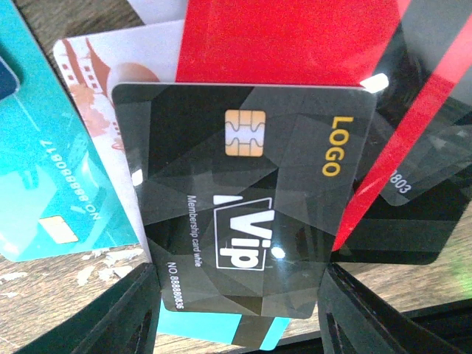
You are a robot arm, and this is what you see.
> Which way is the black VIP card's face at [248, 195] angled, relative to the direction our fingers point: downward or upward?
Down.
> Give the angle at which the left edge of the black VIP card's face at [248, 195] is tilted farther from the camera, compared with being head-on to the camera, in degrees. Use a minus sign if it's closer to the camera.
0
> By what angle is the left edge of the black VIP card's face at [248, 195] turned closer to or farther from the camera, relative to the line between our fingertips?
Farther by 1 degree.
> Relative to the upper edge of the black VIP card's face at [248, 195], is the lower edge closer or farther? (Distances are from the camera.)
Farther.
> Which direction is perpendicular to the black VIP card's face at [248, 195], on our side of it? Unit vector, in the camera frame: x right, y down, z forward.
[-0.03, 0.56, -0.83]
